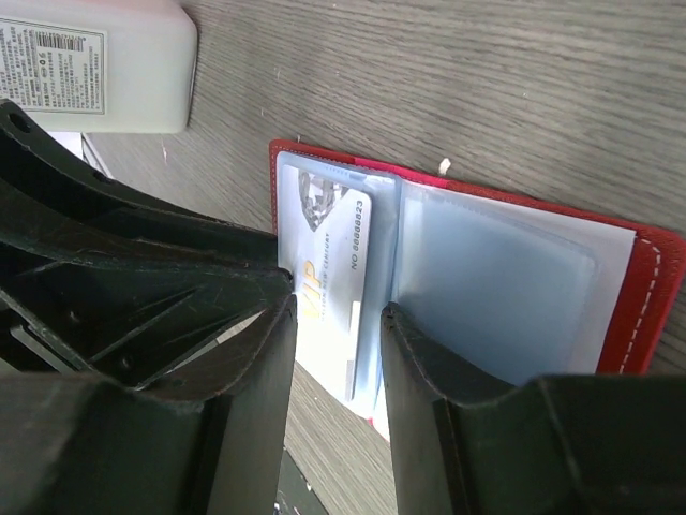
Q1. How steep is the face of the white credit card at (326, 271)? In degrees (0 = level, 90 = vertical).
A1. 4°

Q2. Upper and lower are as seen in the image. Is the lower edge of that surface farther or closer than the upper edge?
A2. Farther

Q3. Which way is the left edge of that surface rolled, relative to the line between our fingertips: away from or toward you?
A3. Away from me

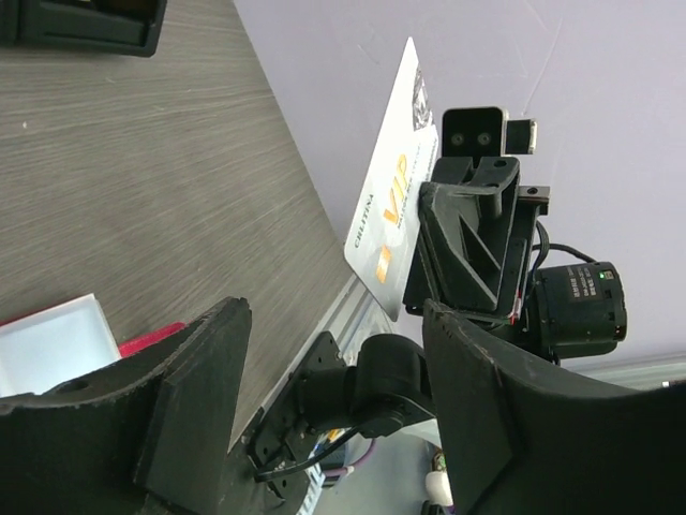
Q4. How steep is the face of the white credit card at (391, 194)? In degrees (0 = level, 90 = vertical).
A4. 21°

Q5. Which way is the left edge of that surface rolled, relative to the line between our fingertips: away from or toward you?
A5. Toward me

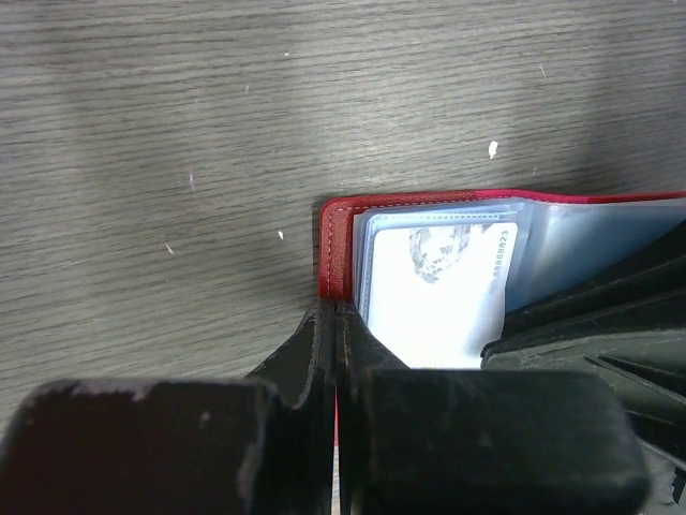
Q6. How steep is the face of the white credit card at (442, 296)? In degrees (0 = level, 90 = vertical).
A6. 3°

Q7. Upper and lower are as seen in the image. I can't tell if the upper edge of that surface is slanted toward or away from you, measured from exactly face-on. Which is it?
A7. Toward me

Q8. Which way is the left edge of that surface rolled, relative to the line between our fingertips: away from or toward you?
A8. Toward me

